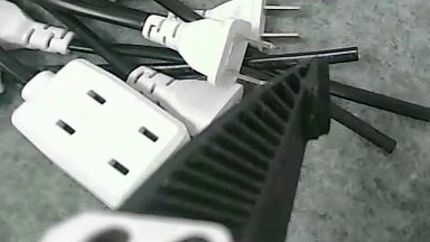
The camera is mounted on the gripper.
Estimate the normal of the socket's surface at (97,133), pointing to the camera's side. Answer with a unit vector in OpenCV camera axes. [-0.16, -0.28, -0.95]
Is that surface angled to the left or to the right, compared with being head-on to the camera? left
